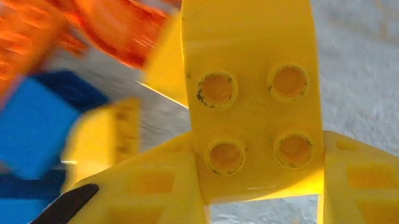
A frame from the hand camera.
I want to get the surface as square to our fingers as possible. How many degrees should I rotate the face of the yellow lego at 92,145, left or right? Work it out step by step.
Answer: Normal (right, down, forward): (-0.30, 0.21, -0.93)
Fingers: (0.15, -0.63, 0.76)
Result: Turn it 8 degrees right
